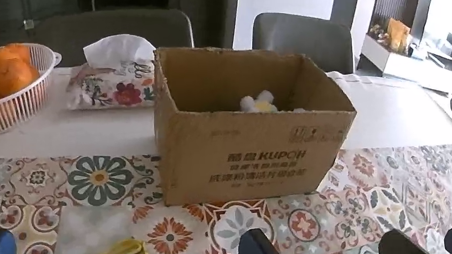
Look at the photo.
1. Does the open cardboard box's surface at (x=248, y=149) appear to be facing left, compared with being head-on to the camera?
no
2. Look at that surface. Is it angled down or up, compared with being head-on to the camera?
down
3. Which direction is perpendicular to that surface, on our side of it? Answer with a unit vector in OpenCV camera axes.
x=0.25, y=0.64, z=-0.73
